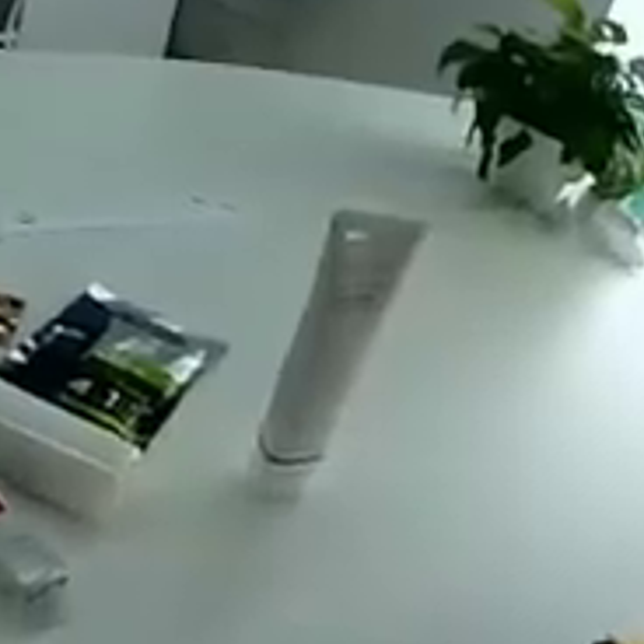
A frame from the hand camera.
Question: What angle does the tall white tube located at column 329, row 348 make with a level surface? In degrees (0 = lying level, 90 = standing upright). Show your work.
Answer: Ends: upper column 383, row 208; lower column 272, row 487
Axis, lower to upper (right, down, forward): [0.32, -0.84, -0.44]
Up: [0.33, -0.81, -0.48]
Result: 87°

